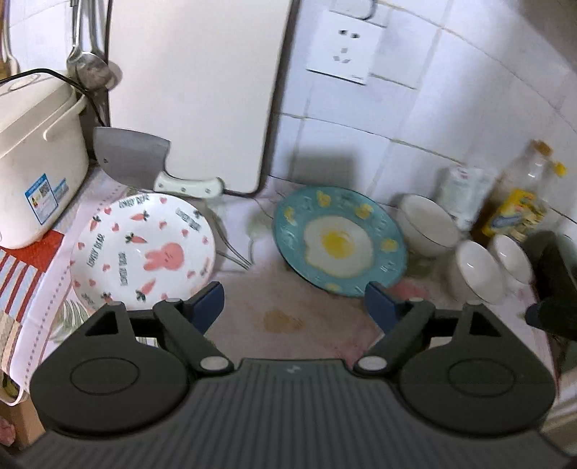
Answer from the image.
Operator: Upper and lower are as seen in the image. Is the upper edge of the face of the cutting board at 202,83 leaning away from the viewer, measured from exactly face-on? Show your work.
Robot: Normal (right, down, forward): [-0.06, 0.66, -0.75]
Result: no
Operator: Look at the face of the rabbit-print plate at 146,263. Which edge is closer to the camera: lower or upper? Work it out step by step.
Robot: Normal (right, down, forward): [0.19, -0.61, -0.76]
Result: the lower edge
